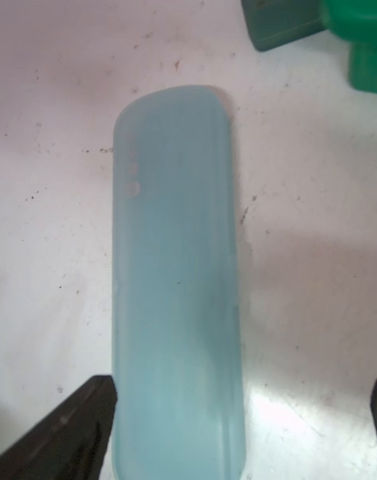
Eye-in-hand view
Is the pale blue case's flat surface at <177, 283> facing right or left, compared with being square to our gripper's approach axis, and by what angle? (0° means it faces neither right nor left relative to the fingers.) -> Left by 16 degrees
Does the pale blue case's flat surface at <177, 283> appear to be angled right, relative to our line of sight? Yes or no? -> No
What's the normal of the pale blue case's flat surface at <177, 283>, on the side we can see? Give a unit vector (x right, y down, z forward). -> x=-0.45, y=-0.12, z=-0.89
